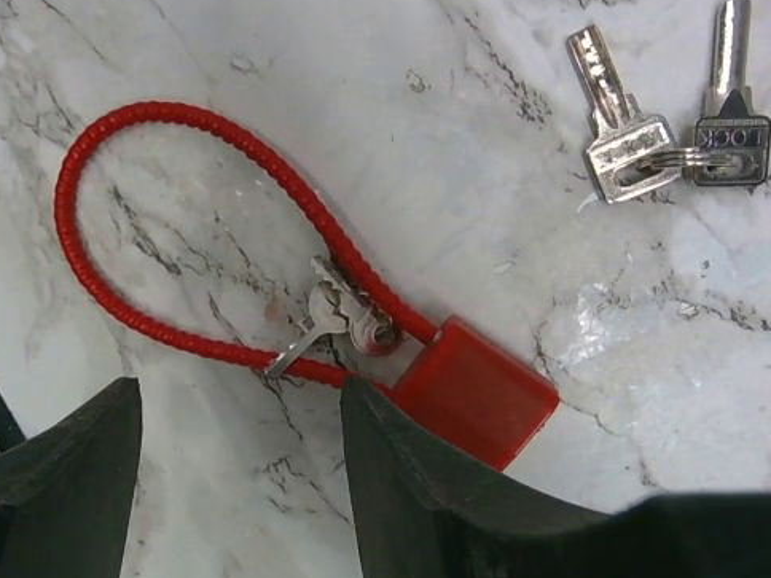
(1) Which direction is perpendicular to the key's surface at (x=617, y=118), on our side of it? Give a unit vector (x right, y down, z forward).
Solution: (-0.11, 0.10, -0.99)
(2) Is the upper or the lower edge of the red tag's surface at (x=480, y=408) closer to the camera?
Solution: upper
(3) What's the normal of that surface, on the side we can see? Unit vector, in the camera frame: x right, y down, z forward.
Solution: (-0.08, 0.15, -0.99)
